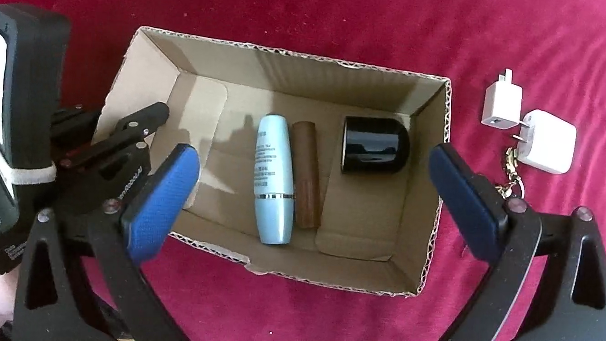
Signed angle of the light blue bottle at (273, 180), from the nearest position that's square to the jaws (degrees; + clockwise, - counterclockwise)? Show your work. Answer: Ends: upper (273, 114); lower (275, 244)
Axis, lower to upper (right, down, forward): x=-0.03, y=-0.99, z=0.10
Fingers: x=0.04, y=-0.60, z=0.80
Result: -4
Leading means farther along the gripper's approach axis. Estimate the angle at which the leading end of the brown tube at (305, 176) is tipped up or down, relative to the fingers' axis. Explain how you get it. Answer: Ends: upper (301, 121); lower (310, 230)
Axis, lower to upper (right, down, forward): x=-0.07, y=-1.00, z=0.02
Fingers: x=0.04, y=-0.60, z=0.80
Result: 52 deg up
